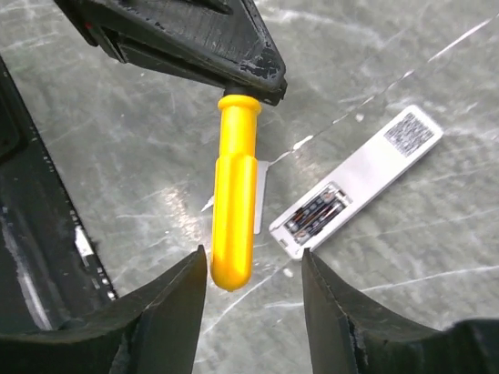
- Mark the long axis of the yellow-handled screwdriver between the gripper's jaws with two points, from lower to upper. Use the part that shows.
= (229, 290) and (240, 94)
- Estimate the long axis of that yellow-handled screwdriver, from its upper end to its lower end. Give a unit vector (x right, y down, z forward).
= x=-0.05, y=0.95, z=-0.29
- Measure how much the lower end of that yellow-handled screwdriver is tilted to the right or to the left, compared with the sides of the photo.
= 3 degrees to the left
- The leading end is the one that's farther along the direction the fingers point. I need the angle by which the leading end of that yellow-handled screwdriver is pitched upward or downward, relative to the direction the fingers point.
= 27 degrees upward
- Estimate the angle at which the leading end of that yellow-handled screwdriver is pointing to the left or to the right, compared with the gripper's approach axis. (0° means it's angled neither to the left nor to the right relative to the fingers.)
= 2 degrees to the right
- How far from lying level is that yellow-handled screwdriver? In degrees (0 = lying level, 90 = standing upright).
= 2 degrees
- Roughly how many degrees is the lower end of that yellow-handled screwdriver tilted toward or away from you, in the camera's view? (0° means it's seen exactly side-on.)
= 17 degrees toward me
